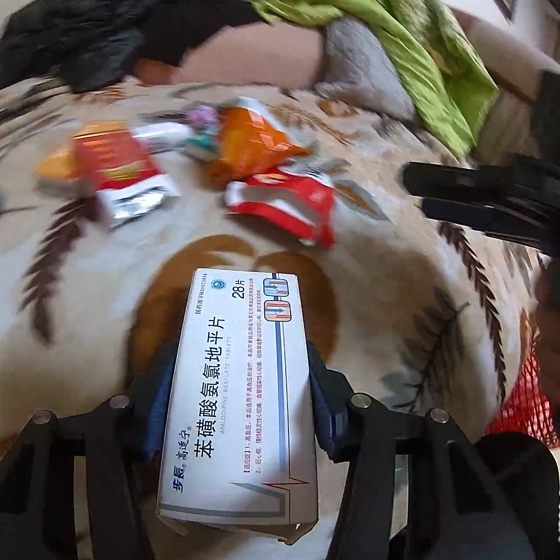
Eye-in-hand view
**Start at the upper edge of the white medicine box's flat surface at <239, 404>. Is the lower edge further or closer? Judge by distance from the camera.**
closer

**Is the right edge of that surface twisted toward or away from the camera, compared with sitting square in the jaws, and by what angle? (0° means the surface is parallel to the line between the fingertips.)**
away from the camera by 1 degree

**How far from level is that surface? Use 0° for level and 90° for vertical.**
11 degrees

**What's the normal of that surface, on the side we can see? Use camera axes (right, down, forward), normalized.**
x=0.13, y=-0.70, z=-0.70

